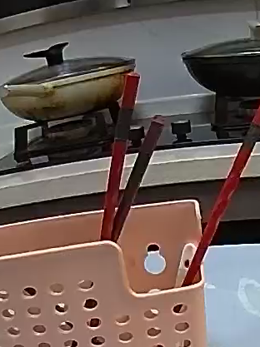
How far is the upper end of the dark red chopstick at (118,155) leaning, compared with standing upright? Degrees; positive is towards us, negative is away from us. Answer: 4
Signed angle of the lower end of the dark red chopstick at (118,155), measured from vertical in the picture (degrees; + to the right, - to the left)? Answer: -9
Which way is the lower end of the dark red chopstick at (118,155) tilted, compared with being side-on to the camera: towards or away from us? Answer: Away.
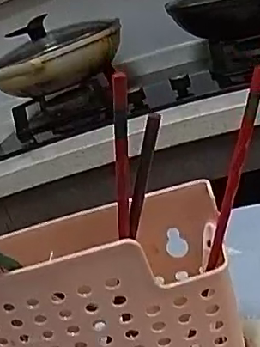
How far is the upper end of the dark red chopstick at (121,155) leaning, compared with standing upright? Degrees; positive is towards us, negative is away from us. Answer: 4
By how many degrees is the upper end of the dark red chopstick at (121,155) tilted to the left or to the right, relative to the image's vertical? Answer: 2° left.
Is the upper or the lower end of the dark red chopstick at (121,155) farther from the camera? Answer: Lower.
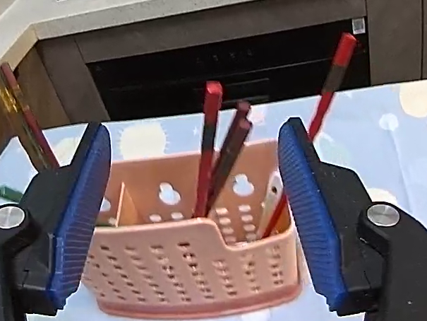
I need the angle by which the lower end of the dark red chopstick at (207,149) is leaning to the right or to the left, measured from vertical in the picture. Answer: 7° left.
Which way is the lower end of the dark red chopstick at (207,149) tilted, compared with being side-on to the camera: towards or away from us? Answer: Away.
